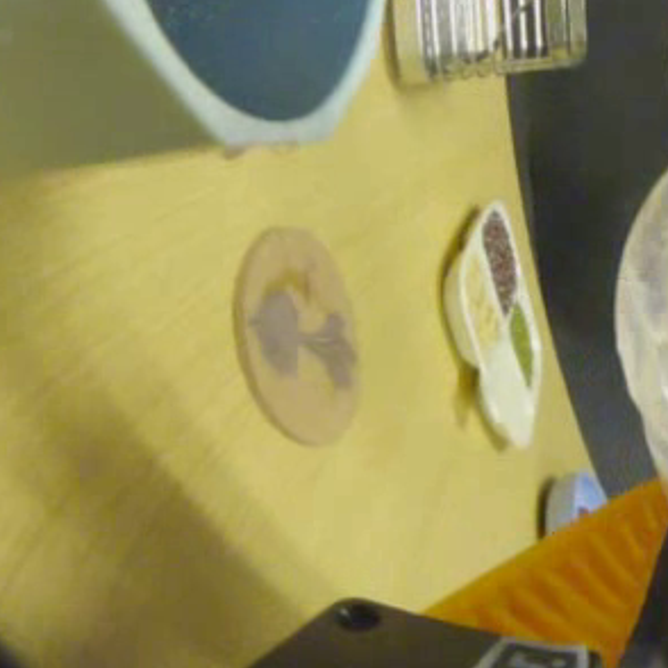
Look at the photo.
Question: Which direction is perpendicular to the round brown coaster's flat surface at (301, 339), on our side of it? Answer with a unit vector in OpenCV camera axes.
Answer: [0.86, -0.12, -0.50]

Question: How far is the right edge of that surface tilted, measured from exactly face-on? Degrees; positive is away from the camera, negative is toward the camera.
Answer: 57

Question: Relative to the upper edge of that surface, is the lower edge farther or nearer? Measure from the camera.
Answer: nearer

